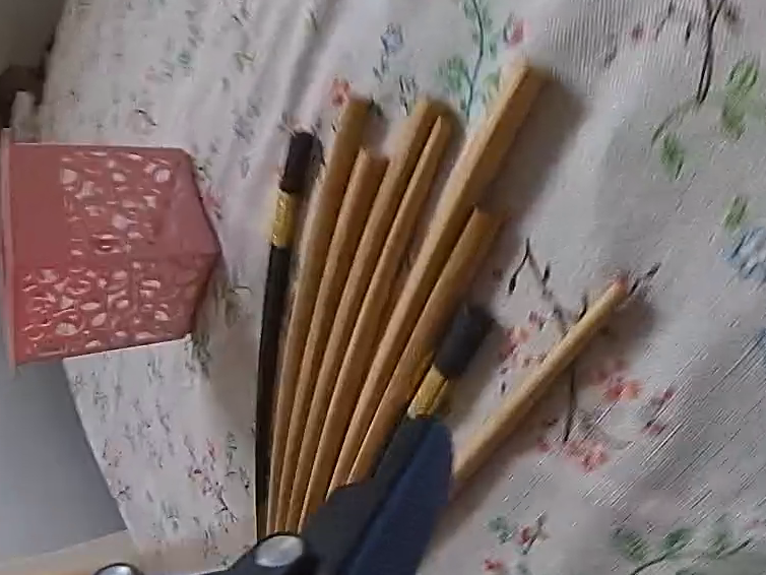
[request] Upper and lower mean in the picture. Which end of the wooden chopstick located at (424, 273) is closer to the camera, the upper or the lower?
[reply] upper
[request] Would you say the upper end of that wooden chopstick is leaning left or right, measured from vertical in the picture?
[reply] right
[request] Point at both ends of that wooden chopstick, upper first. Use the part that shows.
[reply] (530, 65) and (334, 488)
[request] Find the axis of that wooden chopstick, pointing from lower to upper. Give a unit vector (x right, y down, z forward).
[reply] [0.34, -0.77, -0.54]
